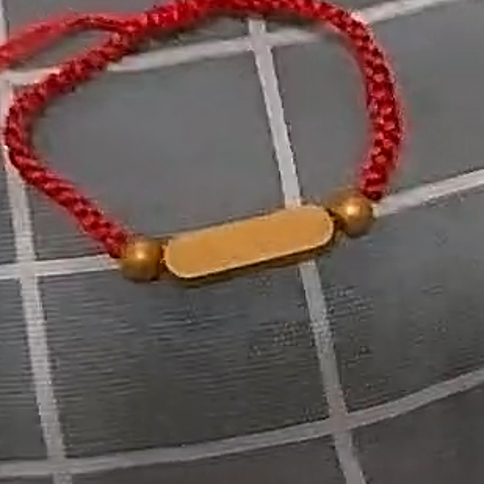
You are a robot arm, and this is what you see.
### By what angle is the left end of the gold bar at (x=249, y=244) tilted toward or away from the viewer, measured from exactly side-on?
3 degrees toward the viewer

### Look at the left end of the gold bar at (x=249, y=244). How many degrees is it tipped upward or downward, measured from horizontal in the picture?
13 degrees downward

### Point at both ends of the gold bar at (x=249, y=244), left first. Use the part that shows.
(x=163, y=263) and (x=335, y=223)

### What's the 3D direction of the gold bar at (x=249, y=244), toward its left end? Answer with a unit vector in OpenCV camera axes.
[-0.97, 0.24, -0.05]

